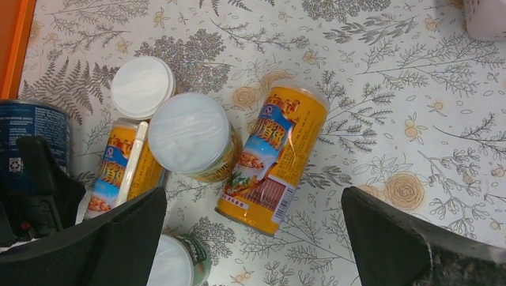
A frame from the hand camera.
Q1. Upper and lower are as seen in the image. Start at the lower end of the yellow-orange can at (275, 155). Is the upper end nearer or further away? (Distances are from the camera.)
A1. Further away

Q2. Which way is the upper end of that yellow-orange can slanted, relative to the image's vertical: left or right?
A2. Right

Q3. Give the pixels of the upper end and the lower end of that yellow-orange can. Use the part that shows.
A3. (306, 85) and (244, 225)

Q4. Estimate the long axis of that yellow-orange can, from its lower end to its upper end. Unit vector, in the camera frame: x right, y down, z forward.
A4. (0.41, -0.90, 0.16)

